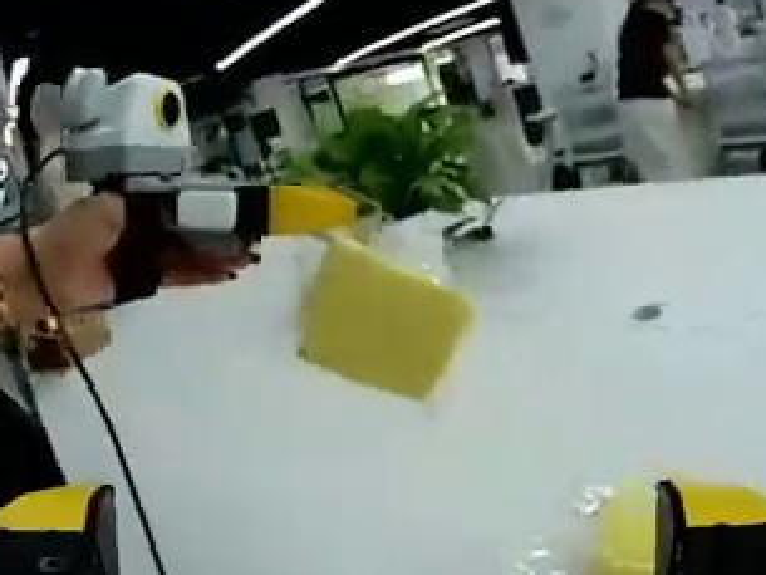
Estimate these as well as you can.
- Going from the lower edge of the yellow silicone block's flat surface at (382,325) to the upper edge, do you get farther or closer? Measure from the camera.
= Closer.
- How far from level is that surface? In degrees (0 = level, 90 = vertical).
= 76°.
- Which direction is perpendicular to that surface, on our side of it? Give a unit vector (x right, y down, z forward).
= x=-0.06, y=0.10, z=-0.99
